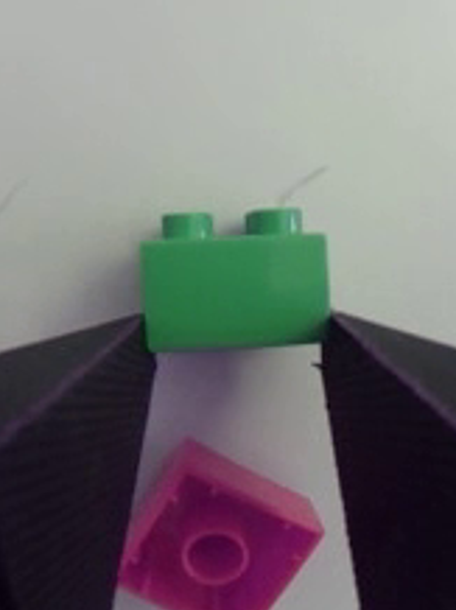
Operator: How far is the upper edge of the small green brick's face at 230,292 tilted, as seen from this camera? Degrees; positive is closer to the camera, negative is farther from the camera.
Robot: 7
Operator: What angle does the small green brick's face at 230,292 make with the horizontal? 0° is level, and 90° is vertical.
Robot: 4°
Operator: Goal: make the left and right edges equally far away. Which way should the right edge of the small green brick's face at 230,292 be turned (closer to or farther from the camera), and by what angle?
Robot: Turn it closer to the camera by 2°
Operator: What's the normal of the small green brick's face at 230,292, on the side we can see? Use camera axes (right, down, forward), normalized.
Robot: x=0.03, y=0.15, z=-0.99
